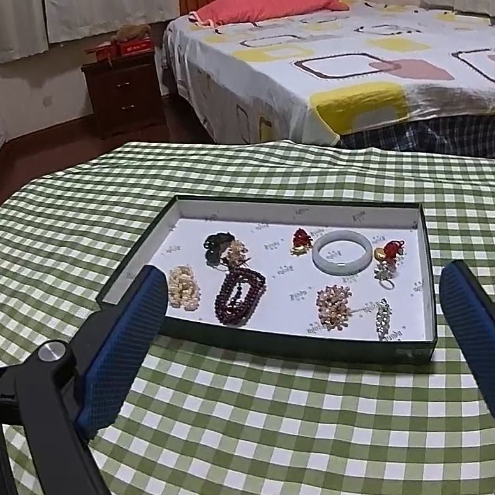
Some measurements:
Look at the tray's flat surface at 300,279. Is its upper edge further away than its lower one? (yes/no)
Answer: Yes.
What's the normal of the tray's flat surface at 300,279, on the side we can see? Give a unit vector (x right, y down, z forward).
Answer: x=-0.15, y=-0.77, z=-0.62
